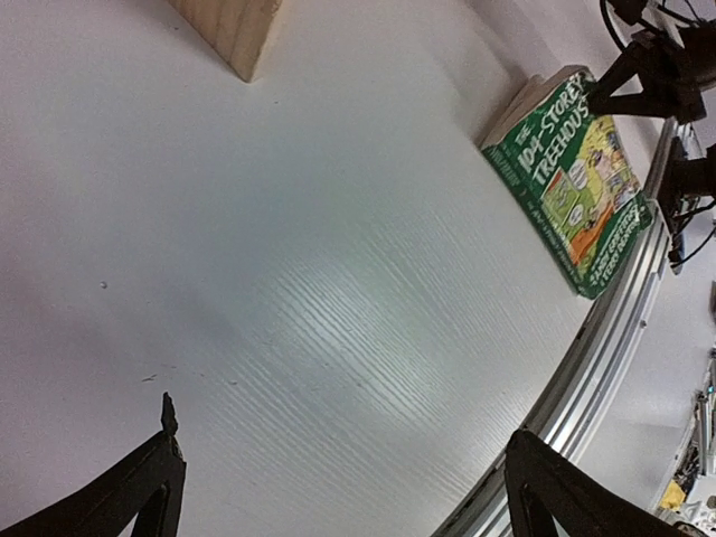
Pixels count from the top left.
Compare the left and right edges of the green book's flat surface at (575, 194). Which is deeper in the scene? The right edge
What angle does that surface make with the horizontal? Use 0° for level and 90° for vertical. 14°
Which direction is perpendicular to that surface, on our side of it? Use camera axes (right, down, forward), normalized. x=0.26, y=0.20, z=-0.94
